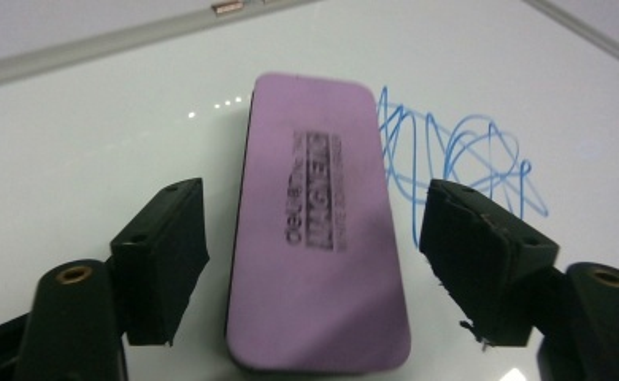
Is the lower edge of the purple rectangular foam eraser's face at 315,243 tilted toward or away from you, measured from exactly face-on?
toward
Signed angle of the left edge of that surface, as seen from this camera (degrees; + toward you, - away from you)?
11
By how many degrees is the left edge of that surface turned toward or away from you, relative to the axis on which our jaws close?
5 degrees toward
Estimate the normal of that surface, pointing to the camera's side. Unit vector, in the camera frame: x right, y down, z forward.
[0.16, -0.49, -0.86]
